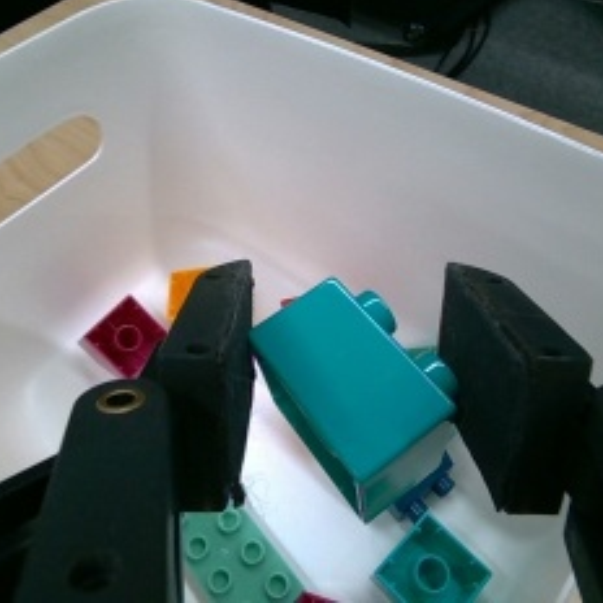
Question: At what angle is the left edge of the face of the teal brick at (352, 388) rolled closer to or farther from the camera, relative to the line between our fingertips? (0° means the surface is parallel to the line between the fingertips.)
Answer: Farther by 7°.

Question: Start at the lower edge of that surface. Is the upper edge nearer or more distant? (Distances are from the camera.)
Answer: More distant.

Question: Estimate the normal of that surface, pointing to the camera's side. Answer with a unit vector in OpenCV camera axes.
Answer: (-0.11, -0.49, -0.86)

